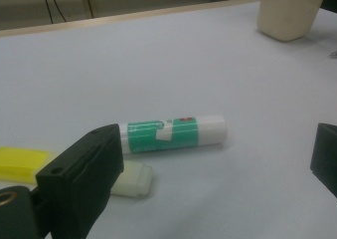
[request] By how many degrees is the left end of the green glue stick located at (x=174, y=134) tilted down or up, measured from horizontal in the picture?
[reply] 7° down.
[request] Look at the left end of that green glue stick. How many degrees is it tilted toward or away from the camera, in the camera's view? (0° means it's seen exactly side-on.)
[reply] 5° toward the camera.
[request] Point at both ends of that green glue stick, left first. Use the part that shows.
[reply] (x=121, y=141) and (x=225, y=127)
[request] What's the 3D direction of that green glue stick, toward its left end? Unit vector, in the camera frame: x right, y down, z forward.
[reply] [-0.99, 0.12, -0.06]
